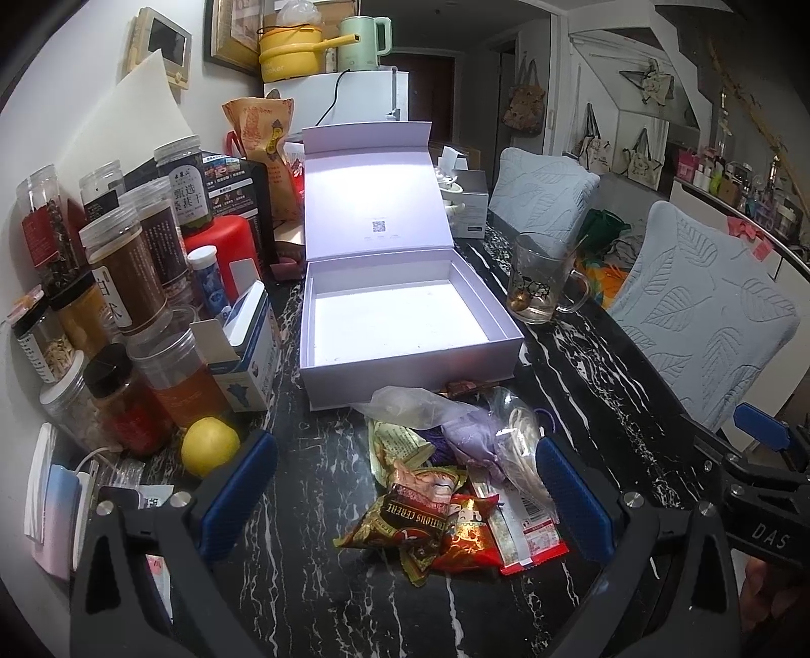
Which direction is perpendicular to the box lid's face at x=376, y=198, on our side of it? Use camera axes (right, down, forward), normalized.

x=0.14, y=-0.21, z=-0.97

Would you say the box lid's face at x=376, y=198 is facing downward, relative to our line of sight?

nope

